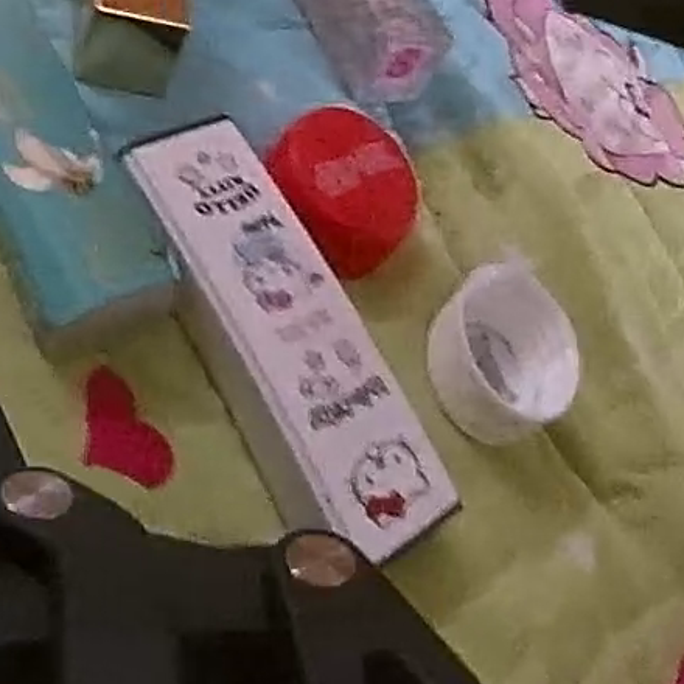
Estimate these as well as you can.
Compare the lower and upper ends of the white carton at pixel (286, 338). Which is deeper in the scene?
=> Upper.
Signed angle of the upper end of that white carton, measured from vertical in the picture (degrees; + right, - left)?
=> -26
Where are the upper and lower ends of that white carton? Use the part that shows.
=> (170, 122) and (386, 558)
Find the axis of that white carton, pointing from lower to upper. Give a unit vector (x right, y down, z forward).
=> x=-0.49, y=-0.86, z=0.17
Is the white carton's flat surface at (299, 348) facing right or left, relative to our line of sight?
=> Right.
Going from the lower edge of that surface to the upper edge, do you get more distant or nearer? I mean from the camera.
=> More distant.
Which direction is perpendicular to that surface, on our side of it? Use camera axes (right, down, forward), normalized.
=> x=0.51, y=-0.45, z=-0.73
